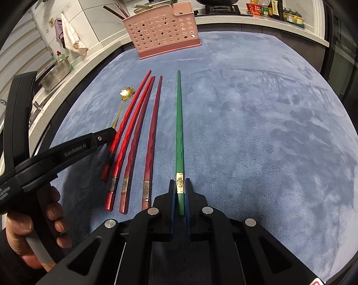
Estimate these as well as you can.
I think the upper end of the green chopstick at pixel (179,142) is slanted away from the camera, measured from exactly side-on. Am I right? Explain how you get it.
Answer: Ends: upper (178,70); lower (180,215)
Axis, lower to upper (right, down, forward): (-0.01, -0.82, 0.57)
Result: yes
